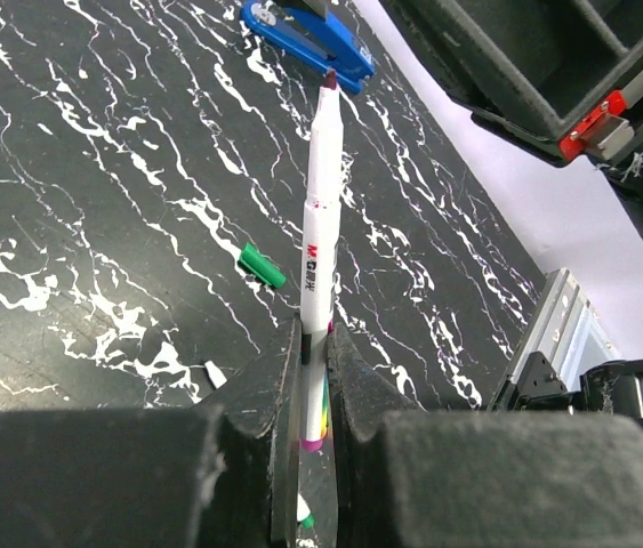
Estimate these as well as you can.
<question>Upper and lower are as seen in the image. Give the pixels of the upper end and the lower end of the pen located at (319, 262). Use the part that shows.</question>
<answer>(330, 71) and (308, 450)</answer>
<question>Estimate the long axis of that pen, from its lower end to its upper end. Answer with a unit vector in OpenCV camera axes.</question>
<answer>(0.05, -0.89, -0.45)</answer>
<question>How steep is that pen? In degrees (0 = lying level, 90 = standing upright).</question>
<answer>43°.</answer>
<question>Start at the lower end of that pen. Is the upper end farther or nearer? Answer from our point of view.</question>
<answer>Nearer.</answer>
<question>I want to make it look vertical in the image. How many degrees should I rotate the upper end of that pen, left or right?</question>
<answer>Turn it left by 3°.</answer>
